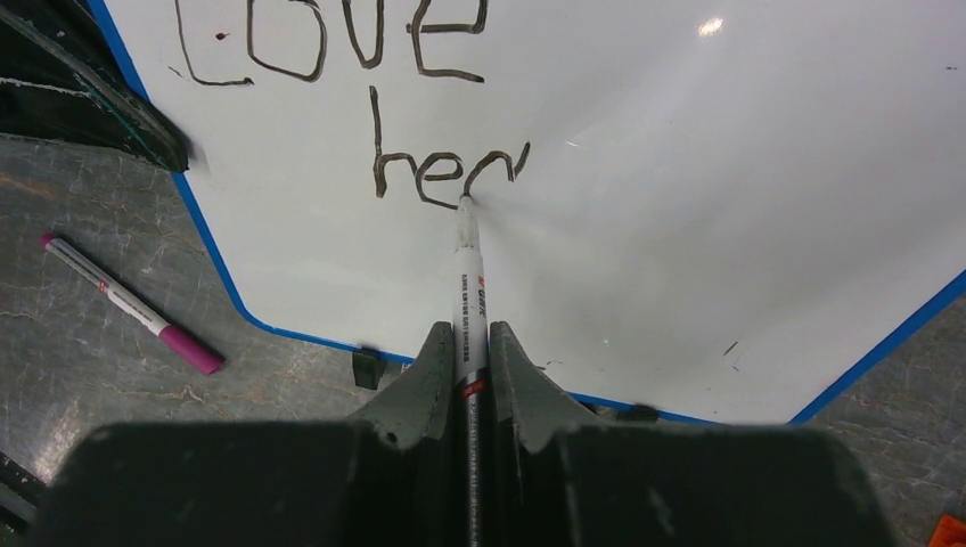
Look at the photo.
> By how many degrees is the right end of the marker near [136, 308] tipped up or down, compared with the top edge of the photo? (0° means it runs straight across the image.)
Down by 38 degrees
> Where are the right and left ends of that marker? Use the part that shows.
[215, 370] and [43, 236]
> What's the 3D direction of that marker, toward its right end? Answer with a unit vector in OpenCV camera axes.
(0.81, 0.58, -0.06)
